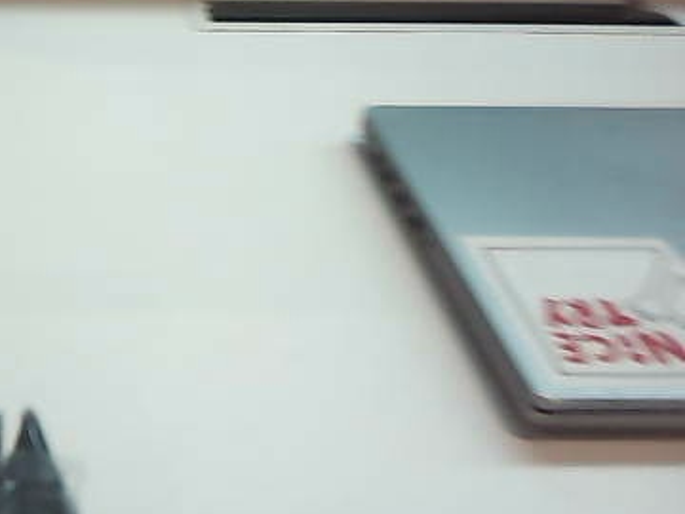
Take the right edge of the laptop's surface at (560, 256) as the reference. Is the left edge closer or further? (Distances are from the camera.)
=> closer
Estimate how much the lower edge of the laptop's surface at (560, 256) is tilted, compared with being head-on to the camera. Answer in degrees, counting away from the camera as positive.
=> -57
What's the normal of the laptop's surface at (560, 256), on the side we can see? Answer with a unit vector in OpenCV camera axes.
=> x=0.15, y=-0.81, z=-0.57
